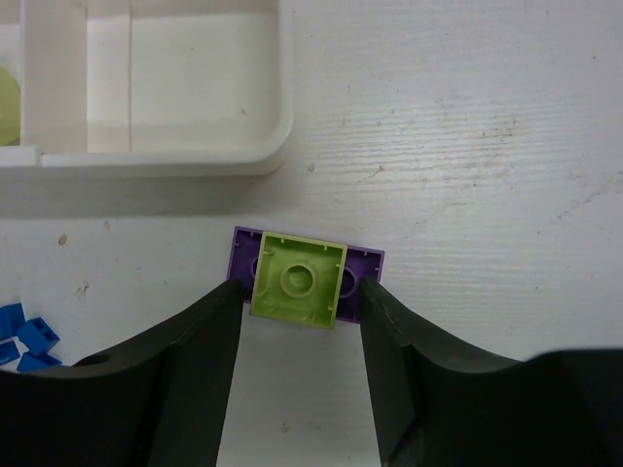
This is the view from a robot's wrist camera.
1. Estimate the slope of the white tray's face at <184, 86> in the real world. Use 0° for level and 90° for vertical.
1°.
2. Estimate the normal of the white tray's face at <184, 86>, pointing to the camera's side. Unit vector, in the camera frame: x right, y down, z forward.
[-0.04, 0.00, -1.00]
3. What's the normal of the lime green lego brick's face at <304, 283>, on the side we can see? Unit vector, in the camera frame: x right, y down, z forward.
[-0.09, -0.02, -1.00]
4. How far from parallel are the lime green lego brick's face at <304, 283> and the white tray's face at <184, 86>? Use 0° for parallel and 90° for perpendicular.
3°.
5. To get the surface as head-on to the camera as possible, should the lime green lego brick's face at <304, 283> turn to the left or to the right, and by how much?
Turn it 6° right.
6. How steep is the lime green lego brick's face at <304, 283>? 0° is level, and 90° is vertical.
2°.
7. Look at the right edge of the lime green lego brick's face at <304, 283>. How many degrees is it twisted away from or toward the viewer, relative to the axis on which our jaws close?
4° toward.
